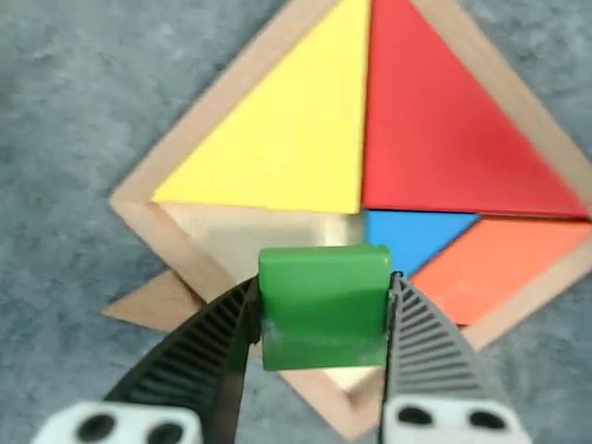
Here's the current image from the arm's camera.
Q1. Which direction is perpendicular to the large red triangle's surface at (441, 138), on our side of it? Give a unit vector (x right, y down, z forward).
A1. [-0.10, 0.22, -0.97]

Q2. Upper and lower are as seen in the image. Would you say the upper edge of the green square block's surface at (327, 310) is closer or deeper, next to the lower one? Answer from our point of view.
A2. closer

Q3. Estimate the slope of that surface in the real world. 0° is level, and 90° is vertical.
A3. 5°

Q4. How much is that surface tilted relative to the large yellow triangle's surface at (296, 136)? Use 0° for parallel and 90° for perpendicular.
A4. 6°

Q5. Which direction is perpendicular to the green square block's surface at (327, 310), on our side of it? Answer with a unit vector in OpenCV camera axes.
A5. [-0.06, 0.29, -0.96]

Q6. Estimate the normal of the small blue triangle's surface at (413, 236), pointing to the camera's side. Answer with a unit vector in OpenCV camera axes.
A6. [-0.13, 0.26, -0.96]

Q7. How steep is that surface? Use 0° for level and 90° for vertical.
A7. 2°

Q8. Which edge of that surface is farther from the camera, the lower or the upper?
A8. lower

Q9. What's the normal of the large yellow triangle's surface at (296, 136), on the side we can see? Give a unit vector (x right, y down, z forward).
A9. [-0.14, 0.24, -0.96]

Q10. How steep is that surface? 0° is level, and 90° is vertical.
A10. 1°

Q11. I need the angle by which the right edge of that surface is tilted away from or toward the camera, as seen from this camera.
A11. toward by 8°

